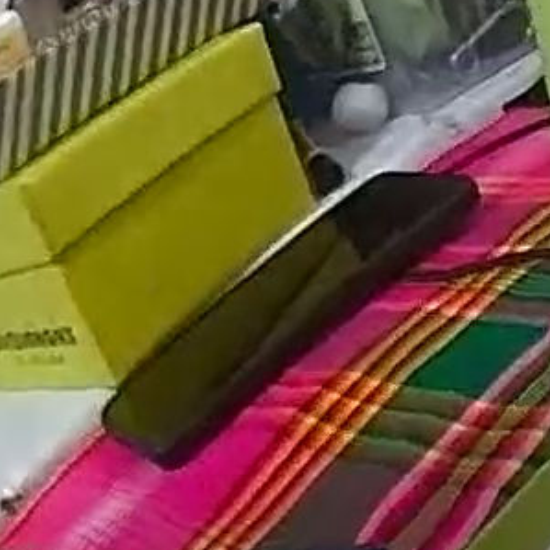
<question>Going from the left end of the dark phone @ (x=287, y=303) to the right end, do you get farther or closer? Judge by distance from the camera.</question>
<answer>Farther.</answer>
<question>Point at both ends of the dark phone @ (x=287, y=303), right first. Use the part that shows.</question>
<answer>(x=461, y=163) and (x=125, y=456)</answer>
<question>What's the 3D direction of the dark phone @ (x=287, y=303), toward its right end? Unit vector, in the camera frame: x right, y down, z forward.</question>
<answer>[0.75, -0.58, 0.33]</answer>
